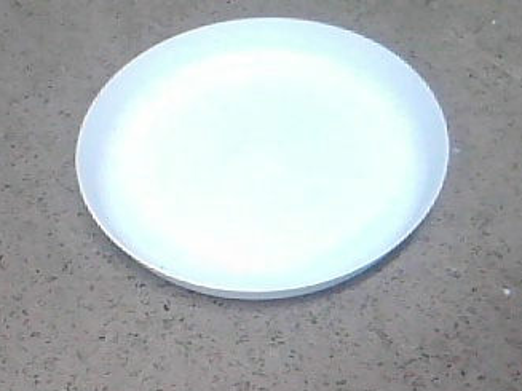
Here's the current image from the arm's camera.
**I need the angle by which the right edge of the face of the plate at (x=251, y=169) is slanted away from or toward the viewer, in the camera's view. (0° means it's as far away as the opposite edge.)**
Toward the viewer by 1 degree

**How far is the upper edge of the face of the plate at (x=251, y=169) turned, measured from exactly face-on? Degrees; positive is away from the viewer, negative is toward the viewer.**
43

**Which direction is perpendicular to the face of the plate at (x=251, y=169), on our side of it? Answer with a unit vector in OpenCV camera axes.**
[-0.01, -0.66, -0.75]

